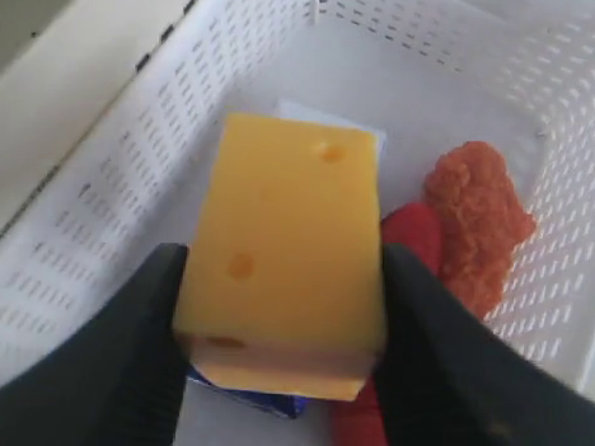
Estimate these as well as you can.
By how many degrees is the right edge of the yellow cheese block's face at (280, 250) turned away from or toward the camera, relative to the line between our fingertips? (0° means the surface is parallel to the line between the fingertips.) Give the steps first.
Normal (right, down, forward): (0.06, -0.57, -0.82)
Line between the fingertips: (1.00, 0.01, 0.05)
Result: 1° away

